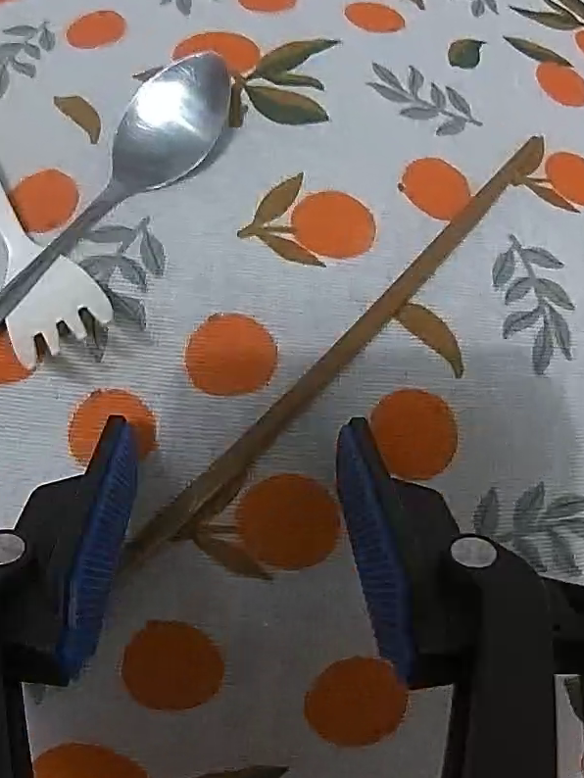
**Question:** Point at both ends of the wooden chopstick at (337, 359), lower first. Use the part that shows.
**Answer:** (121, 571) and (536, 133)

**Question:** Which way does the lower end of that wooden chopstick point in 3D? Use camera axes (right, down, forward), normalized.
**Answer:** x=-0.67, y=0.69, z=-0.28

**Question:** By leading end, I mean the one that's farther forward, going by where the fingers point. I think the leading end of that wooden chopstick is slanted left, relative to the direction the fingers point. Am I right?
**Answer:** no

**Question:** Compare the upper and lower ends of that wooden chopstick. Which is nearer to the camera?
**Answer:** the lower end

